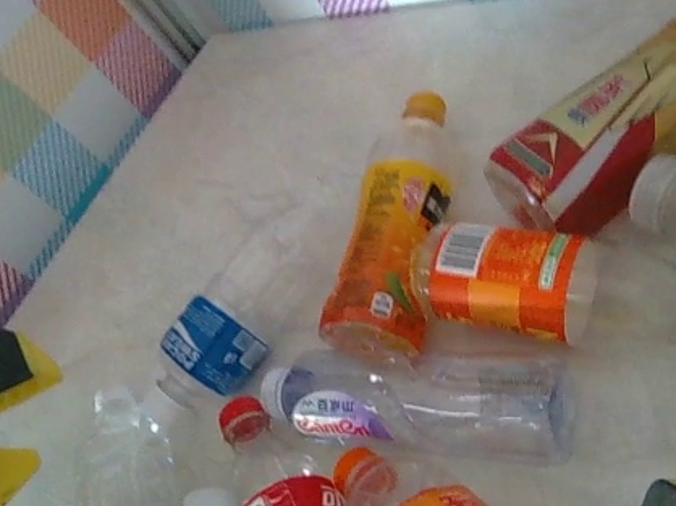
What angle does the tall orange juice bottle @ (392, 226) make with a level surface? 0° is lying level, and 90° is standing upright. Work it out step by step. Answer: Ends: upper (436, 93); lower (350, 354)
Axis, lower to upper (right, down, forward): x=0.30, y=-0.80, z=0.51
Up: x=-0.48, y=-0.55, z=-0.68
Result: 3°.
